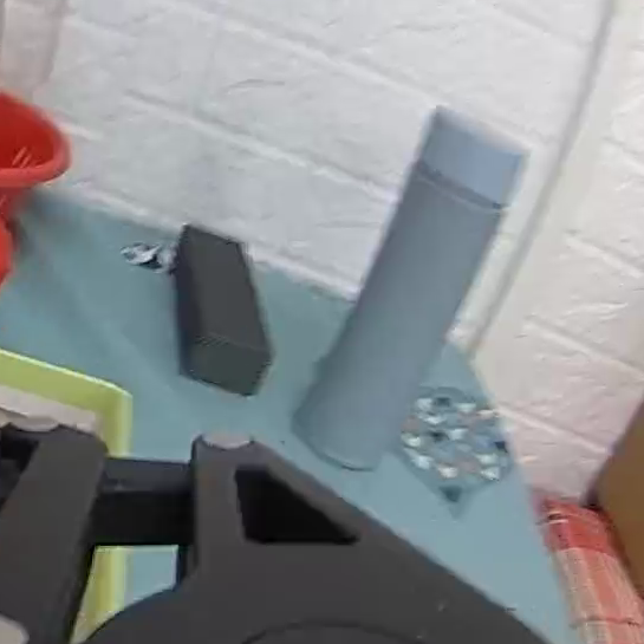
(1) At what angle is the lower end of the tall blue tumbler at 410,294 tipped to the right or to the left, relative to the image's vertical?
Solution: 23 degrees to the left
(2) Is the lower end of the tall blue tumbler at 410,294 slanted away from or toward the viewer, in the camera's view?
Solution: Away from the viewer
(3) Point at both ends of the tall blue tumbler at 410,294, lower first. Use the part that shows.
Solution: 329,459 and 473,121
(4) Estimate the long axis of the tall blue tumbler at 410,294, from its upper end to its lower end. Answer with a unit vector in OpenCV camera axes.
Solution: (-0.39, 0.86, 0.34)
